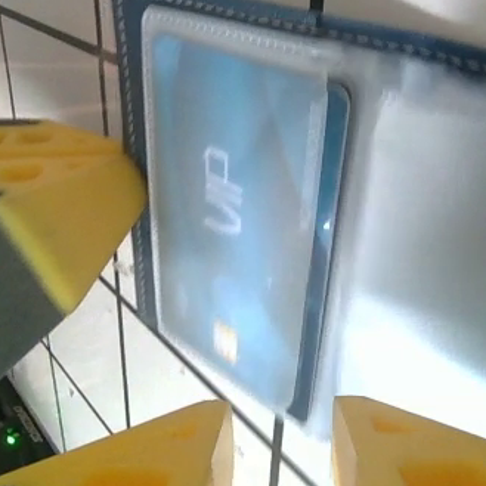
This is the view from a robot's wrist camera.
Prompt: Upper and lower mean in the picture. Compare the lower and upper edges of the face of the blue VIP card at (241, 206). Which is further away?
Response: Lower

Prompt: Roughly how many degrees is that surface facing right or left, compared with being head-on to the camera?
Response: 48° left

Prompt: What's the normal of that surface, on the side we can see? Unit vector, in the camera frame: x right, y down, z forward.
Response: x=-0.70, y=0.38, z=-0.61

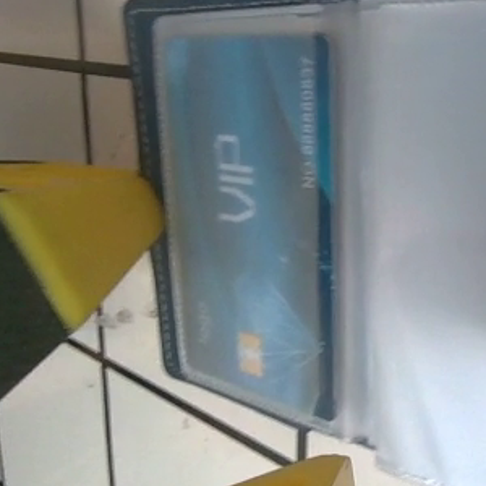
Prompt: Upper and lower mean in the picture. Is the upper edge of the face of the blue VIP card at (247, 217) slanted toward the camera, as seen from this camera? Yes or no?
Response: Yes

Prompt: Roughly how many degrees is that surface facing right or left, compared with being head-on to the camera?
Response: 53° left

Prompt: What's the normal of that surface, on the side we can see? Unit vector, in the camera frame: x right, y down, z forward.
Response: x=-0.79, y=0.17, z=-0.59

